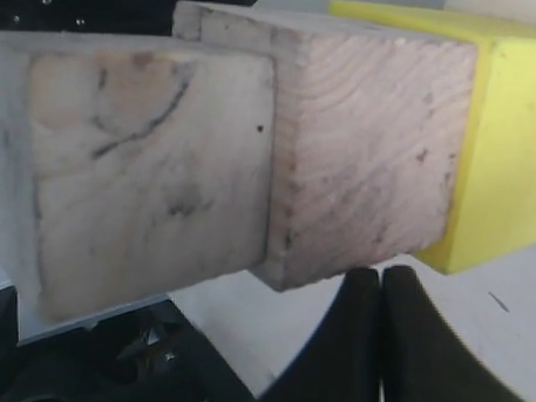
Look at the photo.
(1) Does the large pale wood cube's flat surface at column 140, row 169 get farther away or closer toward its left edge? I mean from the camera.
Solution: closer
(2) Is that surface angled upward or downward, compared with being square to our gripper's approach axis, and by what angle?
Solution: downward by 2°
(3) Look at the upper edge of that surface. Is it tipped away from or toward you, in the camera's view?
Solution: toward me
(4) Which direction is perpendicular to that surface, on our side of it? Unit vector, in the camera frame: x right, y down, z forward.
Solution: x=0.55, y=0.35, z=-0.75
